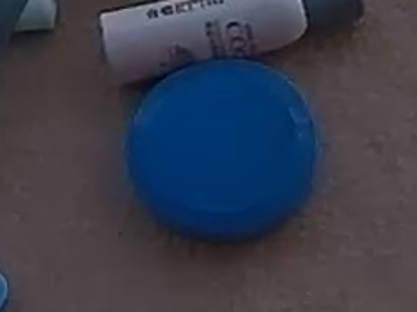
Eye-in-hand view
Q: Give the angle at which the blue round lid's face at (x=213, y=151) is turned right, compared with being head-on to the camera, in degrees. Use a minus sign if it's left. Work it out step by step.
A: Normal (right, down, forward): [-0.09, -0.30, -0.95]
Result: -5
